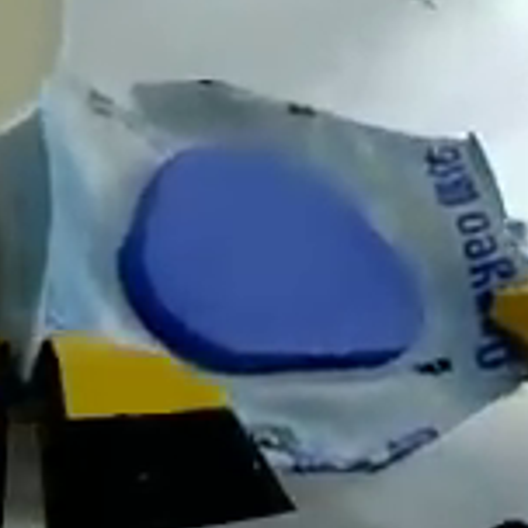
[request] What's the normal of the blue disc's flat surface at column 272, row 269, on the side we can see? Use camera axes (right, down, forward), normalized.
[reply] x=0.69, y=-0.40, z=-0.61
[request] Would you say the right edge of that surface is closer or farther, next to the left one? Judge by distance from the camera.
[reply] Farther.
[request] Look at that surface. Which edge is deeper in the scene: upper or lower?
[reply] Upper.
